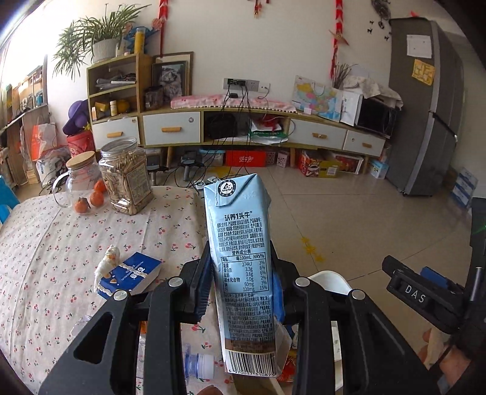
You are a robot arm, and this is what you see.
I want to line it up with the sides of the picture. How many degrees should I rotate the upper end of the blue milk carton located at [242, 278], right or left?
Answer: turn it right by 5°
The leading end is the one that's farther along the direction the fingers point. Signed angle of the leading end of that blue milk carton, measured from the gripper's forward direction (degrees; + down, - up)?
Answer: -59
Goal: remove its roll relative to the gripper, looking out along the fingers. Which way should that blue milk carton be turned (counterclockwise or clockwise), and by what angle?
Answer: turn it clockwise by 6°
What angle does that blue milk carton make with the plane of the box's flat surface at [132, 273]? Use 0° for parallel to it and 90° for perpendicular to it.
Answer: 56°
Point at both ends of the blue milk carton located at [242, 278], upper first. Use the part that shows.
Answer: [233, 175] and [251, 379]
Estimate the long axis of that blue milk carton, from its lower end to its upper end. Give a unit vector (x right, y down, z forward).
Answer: x=-0.09, y=-0.96, z=0.28
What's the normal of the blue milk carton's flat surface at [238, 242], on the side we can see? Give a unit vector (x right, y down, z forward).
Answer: x=-0.21, y=-0.23, z=-0.95
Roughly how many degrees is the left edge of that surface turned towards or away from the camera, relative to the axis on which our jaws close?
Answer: away from the camera by 14°
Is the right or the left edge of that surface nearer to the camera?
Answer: the right edge
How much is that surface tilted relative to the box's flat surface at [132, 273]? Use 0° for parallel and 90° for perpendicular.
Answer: 63°
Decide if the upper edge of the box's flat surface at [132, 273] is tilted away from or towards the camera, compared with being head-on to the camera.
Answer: away from the camera
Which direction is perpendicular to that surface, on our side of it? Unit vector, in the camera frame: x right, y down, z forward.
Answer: x=0.12, y=-0.95, z=-0.27
